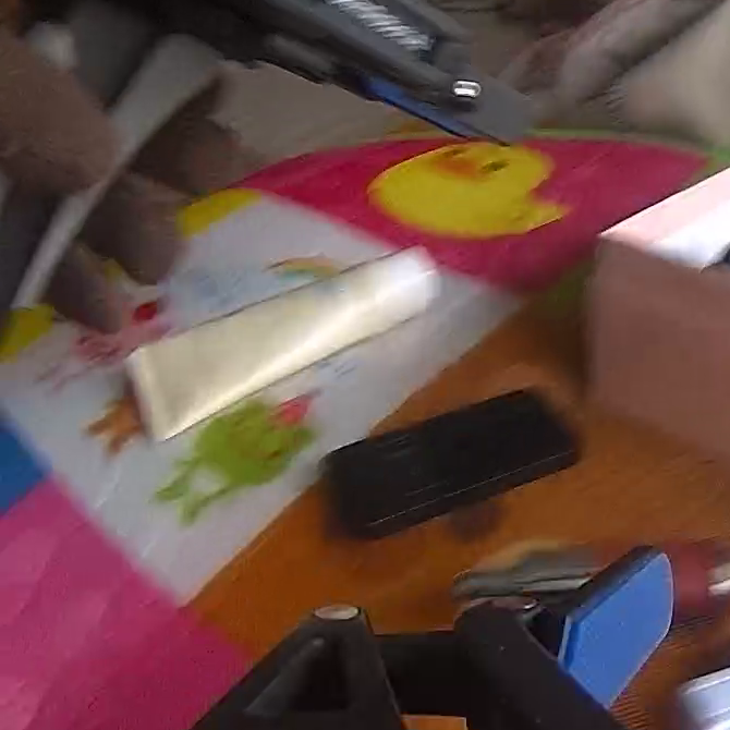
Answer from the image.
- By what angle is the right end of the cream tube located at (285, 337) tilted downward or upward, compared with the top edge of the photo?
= 26 degrees up.
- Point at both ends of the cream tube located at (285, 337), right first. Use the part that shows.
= (436, 268) and (140, 414)
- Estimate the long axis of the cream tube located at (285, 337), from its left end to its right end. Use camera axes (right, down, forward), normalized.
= [0.89, -0.41, 0.21]
